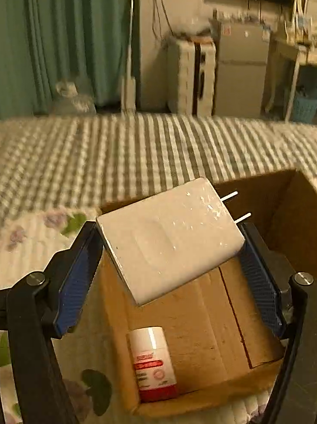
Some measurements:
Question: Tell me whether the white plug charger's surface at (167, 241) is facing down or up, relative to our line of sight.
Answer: up

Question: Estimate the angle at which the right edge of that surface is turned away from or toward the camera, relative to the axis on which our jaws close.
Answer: away from the camera by 5°

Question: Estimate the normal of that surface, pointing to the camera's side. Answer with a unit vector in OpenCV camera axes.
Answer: [0.07, -0.31, -0.95]

